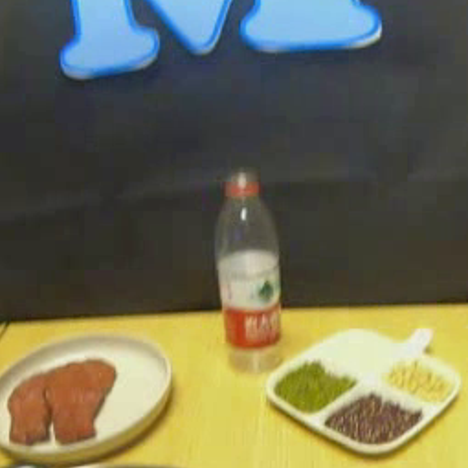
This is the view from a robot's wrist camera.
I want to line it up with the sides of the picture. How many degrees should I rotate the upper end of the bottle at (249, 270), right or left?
Turn it right by 5°
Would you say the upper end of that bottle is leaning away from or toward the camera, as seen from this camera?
Toward
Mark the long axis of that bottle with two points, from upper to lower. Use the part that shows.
(240, 169) and (257, 371)
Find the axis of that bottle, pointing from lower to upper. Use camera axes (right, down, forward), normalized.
[-0.08, -0.98, -0.21]
